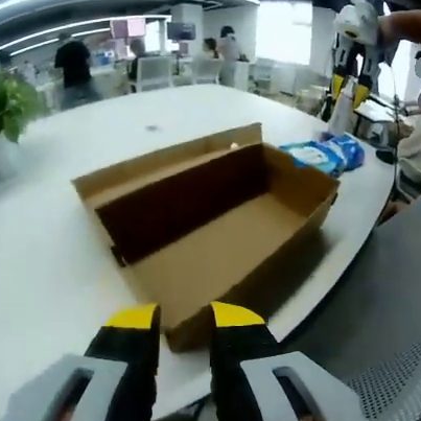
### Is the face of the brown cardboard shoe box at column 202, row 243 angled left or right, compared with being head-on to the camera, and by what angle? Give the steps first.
Normal (right, down, forward): [0.08, -0.72, -0.69]
Result: Right by 4 degrees.

